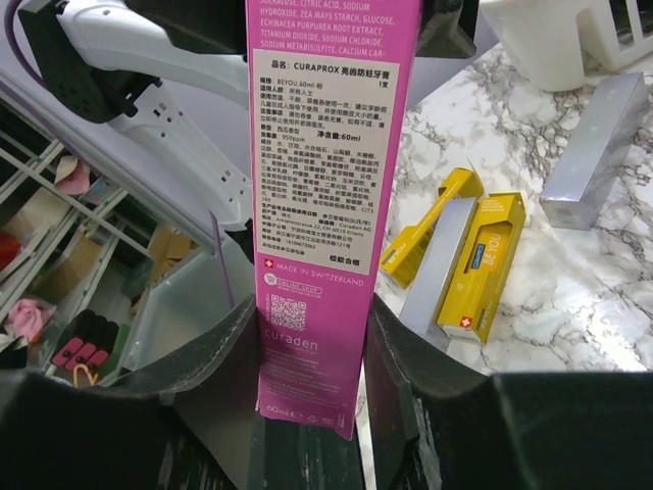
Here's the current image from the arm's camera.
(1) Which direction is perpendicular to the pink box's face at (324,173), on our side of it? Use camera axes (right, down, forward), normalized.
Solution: x=-0.20, y=0.47, z=-0.86
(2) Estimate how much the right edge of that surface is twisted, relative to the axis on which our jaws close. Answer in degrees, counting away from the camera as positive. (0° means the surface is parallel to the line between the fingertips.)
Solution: -11
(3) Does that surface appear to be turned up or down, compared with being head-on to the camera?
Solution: Down
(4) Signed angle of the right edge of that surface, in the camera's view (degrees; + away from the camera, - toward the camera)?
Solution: -12
